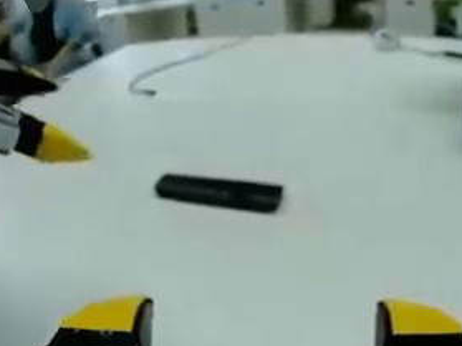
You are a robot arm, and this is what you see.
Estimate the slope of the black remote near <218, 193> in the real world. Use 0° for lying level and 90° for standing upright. 0 degrees
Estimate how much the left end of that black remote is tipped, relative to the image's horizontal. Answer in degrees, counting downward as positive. -7
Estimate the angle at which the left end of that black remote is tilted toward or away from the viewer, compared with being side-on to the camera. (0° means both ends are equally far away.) 25 degrees away
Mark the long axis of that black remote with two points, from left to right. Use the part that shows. <154, 184> and <282, 200>
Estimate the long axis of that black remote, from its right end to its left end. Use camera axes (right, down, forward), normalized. (-0.92, -0.09, 0.38)
